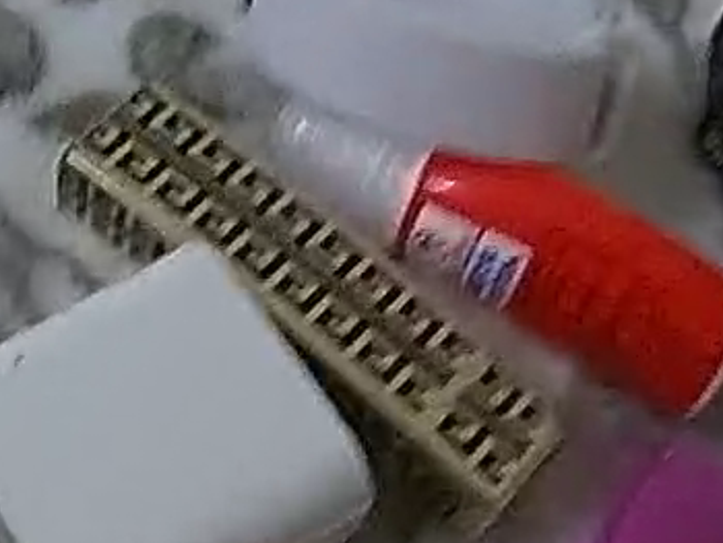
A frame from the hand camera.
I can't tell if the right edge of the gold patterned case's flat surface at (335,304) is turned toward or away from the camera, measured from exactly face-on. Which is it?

away

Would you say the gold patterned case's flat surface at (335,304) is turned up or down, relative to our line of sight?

up

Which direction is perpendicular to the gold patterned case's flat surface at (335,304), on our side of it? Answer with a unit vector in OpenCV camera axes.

[0.26, -0.52, -0.81]

